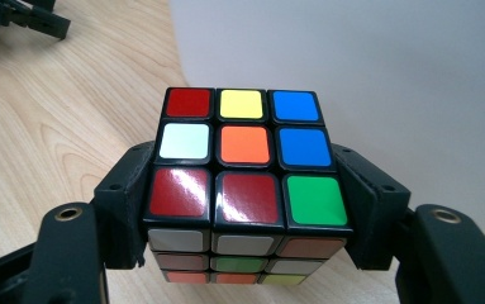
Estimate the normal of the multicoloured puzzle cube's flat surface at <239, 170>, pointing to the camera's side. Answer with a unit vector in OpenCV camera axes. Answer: (0.09, -0.58, -0.81)
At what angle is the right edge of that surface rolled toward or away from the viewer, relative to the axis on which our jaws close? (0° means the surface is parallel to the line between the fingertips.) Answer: 0 deg.
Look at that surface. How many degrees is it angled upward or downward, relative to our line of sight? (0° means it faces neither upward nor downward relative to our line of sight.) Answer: Up by 32 deg.
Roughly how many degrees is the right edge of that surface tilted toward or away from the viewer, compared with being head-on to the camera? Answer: Away by 6 deg.
